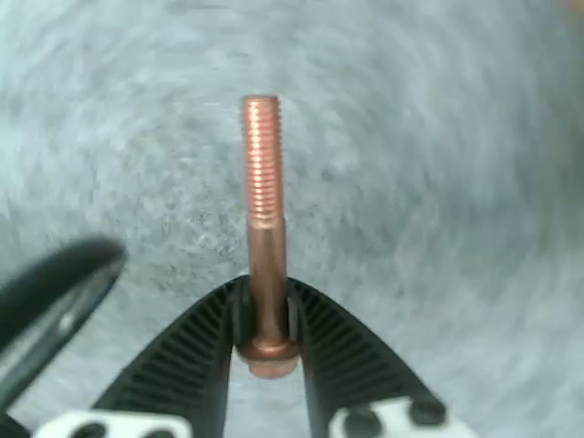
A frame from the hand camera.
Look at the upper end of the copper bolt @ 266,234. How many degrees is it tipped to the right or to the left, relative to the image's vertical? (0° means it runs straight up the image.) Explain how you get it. Ends: upper 260,96; lower 272,377
Result: To the left by 2°
